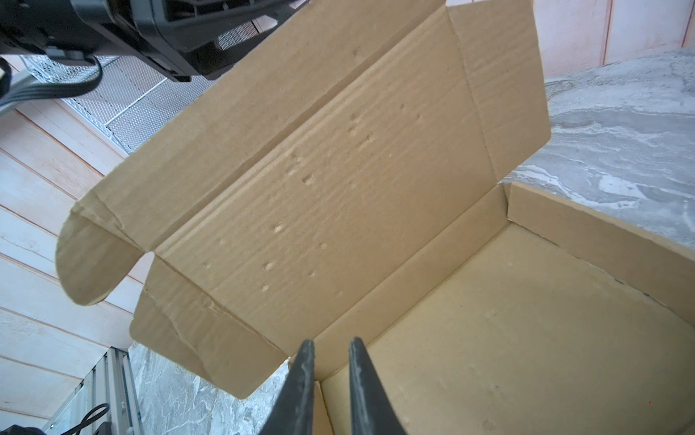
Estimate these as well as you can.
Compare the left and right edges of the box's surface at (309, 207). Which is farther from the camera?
right
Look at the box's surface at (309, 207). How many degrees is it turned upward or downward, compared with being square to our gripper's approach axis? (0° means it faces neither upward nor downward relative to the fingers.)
down by 3°
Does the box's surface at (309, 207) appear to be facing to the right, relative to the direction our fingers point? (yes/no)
yes
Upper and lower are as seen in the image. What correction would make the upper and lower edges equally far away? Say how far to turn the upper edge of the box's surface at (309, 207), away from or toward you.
turn it away from me by 27°
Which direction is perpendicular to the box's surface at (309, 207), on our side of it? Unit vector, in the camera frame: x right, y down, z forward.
[0.44, 0.47, -0.77]
